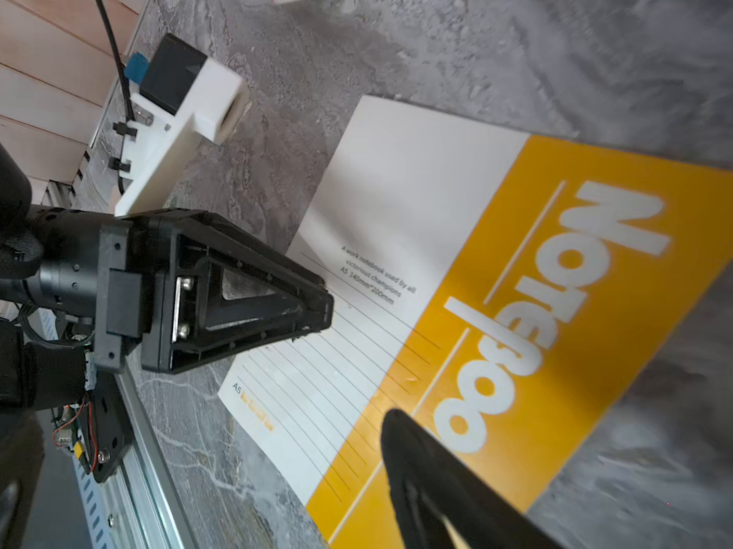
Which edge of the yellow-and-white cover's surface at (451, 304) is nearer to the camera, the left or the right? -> Right.
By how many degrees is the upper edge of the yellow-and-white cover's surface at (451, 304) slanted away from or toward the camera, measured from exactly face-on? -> 0°.
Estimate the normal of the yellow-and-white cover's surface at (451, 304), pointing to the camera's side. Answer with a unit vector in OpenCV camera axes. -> [-0.38, -0.06, -0.92]
